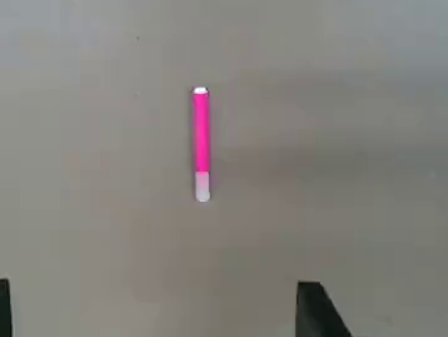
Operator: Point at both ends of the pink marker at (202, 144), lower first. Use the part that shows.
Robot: (202, 202) and (201, 87)
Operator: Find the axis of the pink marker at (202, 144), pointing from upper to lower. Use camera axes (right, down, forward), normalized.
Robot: x=0.00, y=0.98, z=0.22
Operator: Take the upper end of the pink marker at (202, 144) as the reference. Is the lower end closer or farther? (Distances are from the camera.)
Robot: farther
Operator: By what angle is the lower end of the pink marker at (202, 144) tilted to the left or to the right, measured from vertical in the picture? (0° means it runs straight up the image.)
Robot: to the right by 1°
